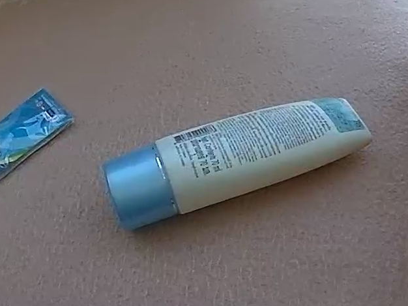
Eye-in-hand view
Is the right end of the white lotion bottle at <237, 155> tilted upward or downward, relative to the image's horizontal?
Upward

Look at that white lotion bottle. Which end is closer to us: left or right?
The left end

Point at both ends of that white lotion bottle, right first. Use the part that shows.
<364, 117> and <111, 201>

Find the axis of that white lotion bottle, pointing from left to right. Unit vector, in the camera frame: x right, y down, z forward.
(0.93, -0.32, 0.16)

